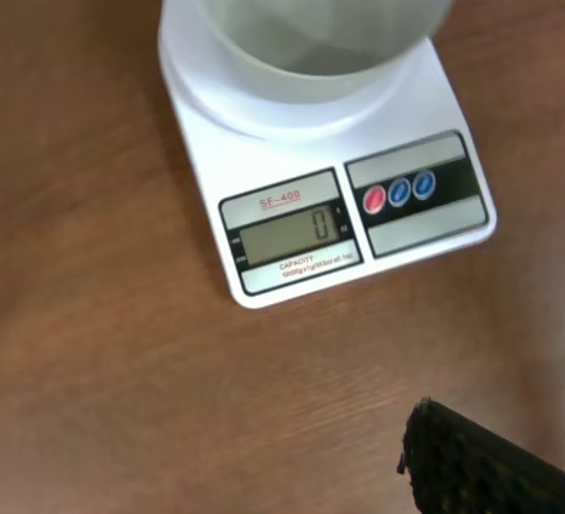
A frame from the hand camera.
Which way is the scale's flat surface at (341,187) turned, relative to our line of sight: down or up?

Up

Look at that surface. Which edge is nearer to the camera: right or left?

The left edge

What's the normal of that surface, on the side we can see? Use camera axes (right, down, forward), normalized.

(0.16, -0.08, -0.98)

